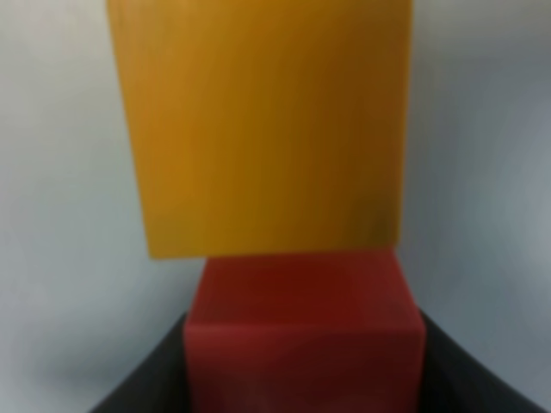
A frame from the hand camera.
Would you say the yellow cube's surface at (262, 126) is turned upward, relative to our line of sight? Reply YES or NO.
NO

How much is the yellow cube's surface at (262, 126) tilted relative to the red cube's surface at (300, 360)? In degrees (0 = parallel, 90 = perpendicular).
6 deg

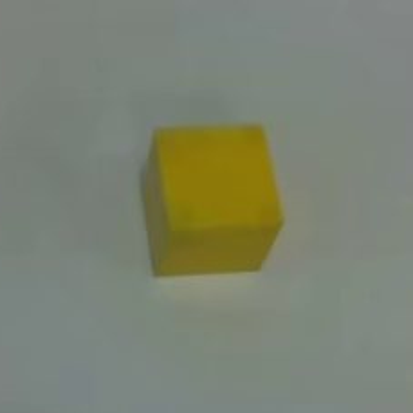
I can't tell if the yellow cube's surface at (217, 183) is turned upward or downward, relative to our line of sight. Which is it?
Up

